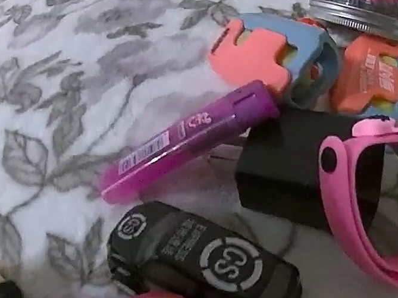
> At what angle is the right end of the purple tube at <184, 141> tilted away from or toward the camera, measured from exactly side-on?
Toward by 21°
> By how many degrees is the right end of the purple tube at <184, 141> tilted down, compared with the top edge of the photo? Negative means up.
-30
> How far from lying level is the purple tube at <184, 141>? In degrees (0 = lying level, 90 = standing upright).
24°
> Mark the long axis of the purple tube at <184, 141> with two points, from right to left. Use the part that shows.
<271, 95> and <100, 195>
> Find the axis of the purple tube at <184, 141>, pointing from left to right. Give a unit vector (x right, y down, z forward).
x=0.82, y=-0.48, z=-0.31
